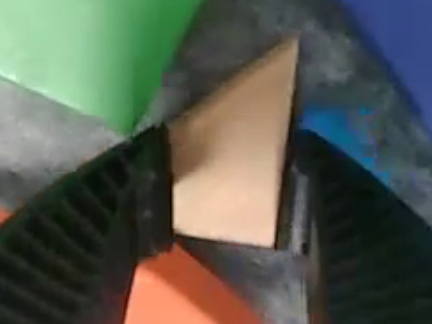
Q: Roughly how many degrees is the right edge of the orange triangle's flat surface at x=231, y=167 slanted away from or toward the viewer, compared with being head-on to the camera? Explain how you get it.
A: Normal (right, down, forward): x=-0.26, y=0.25, z=-0.93
Result: Toward by 15°
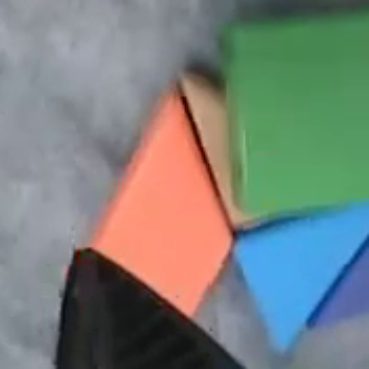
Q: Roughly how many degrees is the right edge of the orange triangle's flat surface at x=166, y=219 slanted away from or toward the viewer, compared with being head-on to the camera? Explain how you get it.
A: Normal (right, down, forward): x=0.14, y=0.46, z=-0.88
Result: Away by 8°
